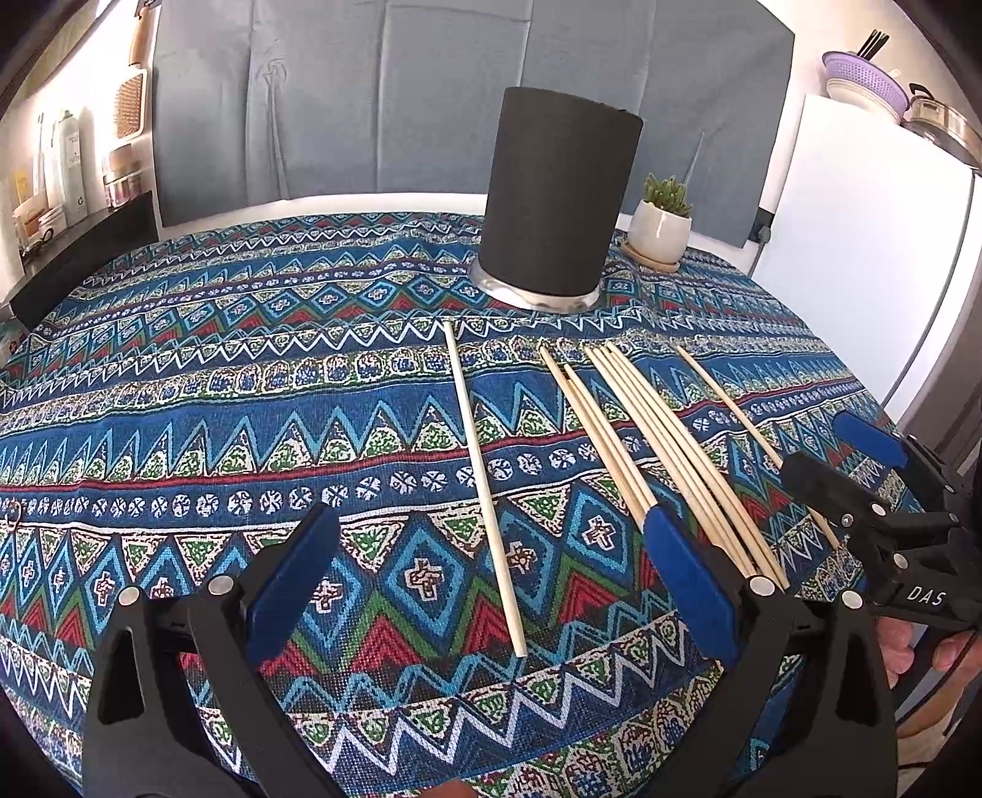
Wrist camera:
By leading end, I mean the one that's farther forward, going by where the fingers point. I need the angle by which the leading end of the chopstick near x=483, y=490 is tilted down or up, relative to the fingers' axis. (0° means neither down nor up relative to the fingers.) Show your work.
Ends: upper x=446, y=319; lower x=523, y=657
Axis, lower to upper (right, down, forward): [-0.20, -0.68, 0.71]
Fingers: [-0.01, -0.26, 0.96]
Result: 29° up

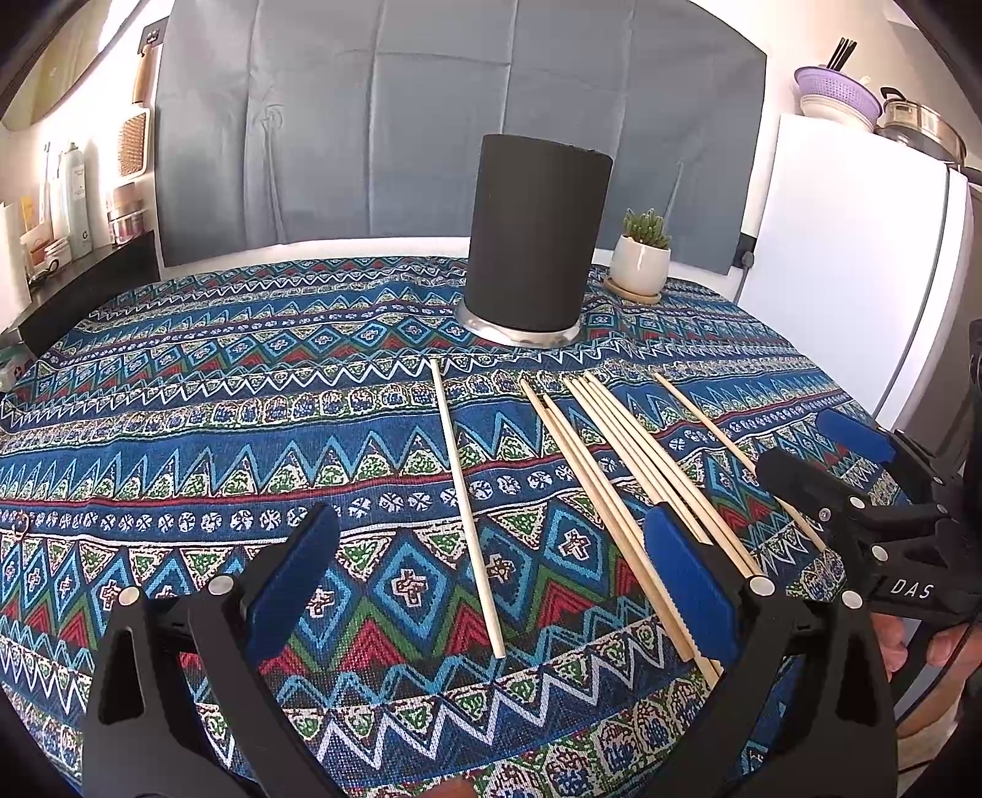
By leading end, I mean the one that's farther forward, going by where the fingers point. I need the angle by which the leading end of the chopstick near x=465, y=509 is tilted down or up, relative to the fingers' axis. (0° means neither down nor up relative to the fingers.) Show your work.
Ends: upper x=433, y=357; lower x=501, y=658
Axis, lower to upper (right, down, forward): [-0.22, -0.59, 0.78]
Fingers: [-0.01, -0.26, 0.96]
Result: 22° up

